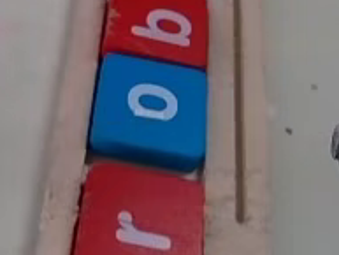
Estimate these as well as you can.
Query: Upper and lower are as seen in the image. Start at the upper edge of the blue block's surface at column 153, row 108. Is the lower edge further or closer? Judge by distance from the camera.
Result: Closer.
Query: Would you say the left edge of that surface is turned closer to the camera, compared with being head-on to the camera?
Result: Yes.
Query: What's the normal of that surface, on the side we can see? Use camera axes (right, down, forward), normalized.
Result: (0.24, -0.54, -0.81)
